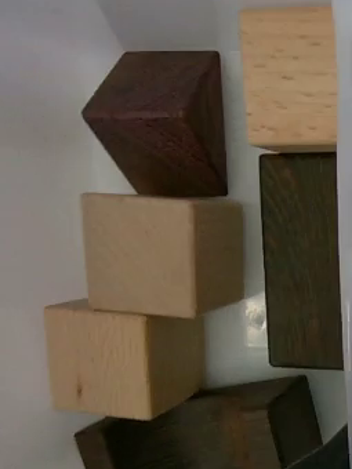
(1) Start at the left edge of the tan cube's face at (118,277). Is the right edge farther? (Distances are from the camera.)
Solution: No.
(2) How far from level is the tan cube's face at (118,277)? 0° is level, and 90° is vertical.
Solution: 6 degrees.
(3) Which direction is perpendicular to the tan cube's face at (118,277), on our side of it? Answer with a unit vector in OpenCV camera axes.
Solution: [-0.60, 0.06, -0.80]
